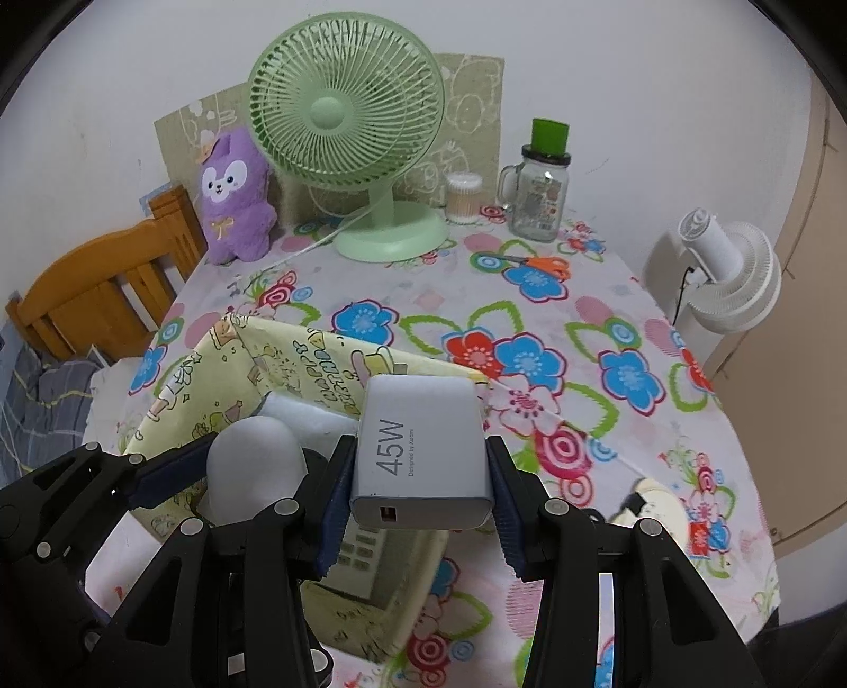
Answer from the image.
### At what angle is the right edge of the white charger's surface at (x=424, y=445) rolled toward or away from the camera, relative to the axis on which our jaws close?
1 deg away from the camera

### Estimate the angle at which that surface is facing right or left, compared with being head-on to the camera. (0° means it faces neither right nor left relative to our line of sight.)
3 deg right

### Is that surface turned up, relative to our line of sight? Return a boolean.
True

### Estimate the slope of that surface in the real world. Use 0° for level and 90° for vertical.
9 deg

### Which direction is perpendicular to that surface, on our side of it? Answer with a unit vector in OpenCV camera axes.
[0.03, -0.78, -0.63]

